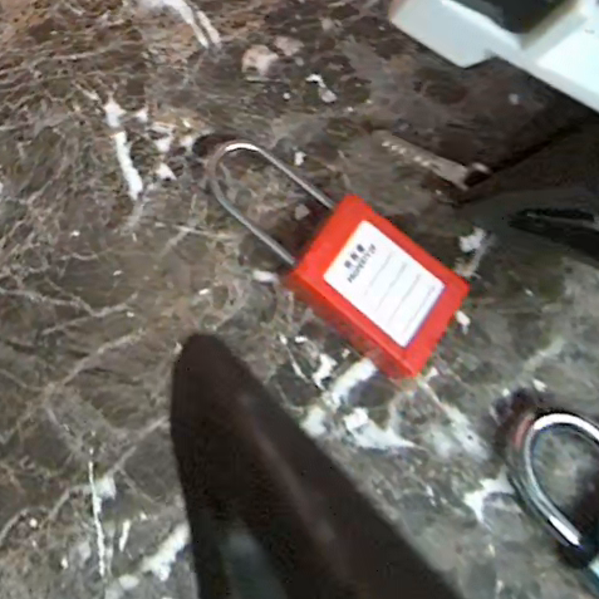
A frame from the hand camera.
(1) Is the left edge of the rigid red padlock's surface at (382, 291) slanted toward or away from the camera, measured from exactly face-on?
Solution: Toward the camera
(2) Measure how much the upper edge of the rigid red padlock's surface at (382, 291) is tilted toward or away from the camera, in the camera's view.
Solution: Away from the camera by 10 degrees
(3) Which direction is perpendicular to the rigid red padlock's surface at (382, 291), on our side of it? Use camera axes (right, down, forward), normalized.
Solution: [0.29, -0.15, -0.95]
